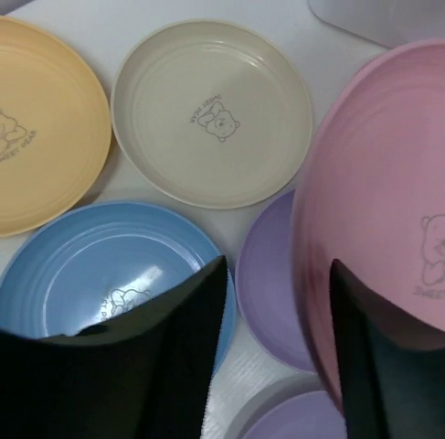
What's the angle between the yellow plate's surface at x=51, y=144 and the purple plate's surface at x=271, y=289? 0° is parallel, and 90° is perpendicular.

2°.

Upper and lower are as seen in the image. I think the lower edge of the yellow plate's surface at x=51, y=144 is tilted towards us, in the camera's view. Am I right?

Yes.

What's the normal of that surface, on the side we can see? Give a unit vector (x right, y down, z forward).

x=0.05, y=-0.12, z=-0.99

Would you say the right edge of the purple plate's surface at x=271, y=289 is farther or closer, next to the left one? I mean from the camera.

Farther.

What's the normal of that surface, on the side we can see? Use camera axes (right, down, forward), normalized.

x=0.08, y=-0.11, z=-0.99

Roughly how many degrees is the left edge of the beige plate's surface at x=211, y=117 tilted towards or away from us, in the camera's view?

Towards by 4°.

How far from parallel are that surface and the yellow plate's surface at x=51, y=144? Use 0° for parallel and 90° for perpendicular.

2°.

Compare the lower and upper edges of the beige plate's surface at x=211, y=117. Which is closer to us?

Lower.

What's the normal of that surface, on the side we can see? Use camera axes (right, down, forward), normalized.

x=0.08, y=-0.12, z=-0.99

